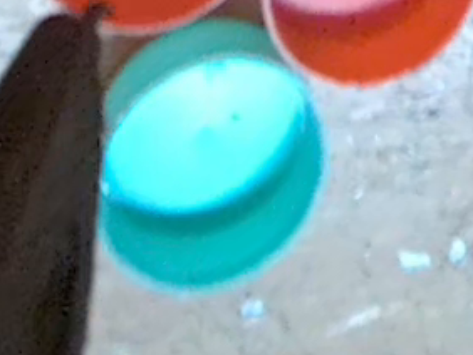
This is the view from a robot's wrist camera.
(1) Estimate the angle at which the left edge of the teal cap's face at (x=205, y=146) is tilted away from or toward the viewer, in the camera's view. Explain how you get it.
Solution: Normal (right, down, forward): [0.19, 0.65, -0.74]
Result: 12 degrees toward
